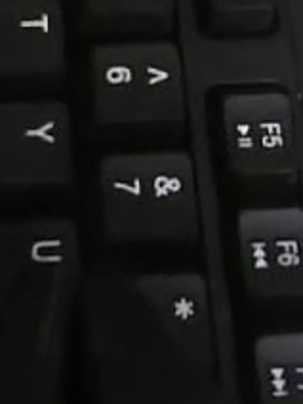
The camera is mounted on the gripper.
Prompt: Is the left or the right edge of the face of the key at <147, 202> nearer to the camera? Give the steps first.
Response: Normal (right, down, forward): [0.21, -0.23, -0.95]
Result: The left edge.

